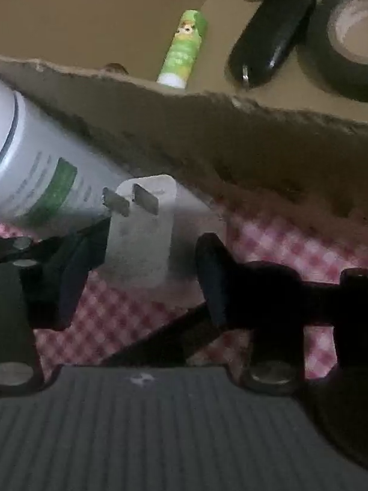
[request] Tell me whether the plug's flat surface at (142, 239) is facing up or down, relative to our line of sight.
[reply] up
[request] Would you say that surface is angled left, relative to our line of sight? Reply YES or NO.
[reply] YES
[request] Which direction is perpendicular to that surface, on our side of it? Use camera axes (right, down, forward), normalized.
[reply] [-0.42, -0.27, -0.87]
